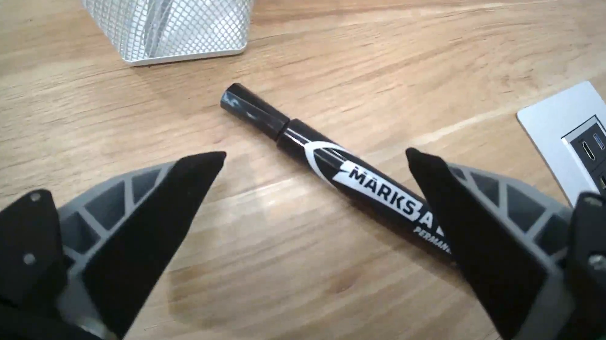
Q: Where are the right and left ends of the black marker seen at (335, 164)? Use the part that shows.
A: (459, 242) and (225, 91)
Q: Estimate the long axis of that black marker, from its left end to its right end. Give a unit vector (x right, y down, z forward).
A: [0.82, 0.55, -0.12]
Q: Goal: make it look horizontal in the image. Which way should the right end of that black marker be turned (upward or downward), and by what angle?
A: Turn it 33 deg up.
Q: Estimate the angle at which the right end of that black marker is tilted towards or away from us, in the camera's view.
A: 3 deg towards.
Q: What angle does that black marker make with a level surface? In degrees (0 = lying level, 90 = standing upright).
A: 4 deg.
